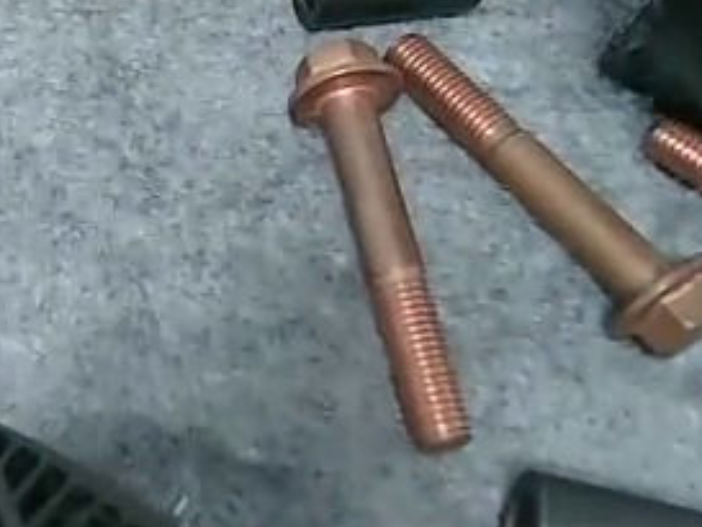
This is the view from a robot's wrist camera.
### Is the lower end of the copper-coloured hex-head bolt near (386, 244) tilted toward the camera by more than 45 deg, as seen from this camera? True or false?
False.

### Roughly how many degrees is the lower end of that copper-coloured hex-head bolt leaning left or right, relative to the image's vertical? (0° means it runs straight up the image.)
Right by 15 deg.

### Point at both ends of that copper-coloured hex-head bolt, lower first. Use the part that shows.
(442, 452) and (331, 42)

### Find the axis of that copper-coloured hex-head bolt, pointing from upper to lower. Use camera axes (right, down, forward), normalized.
x=0.22, y=0.91, z=-0.36

